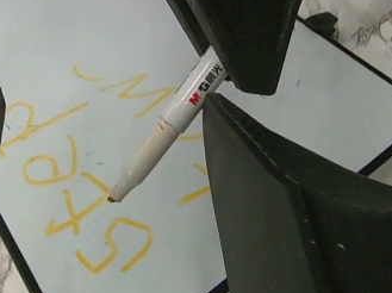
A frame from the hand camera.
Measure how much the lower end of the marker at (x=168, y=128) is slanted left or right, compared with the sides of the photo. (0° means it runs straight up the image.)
35° left.
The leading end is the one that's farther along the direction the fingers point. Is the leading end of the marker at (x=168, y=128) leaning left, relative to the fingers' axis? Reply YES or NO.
NO
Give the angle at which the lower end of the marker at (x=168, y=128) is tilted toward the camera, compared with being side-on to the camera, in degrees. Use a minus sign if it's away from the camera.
-2
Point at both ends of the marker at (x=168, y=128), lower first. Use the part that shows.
(x=114, y=204) and (x=220, y=54)
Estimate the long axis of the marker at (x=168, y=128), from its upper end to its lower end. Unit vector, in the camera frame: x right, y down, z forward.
[-0.58, 0.81, 0.04]
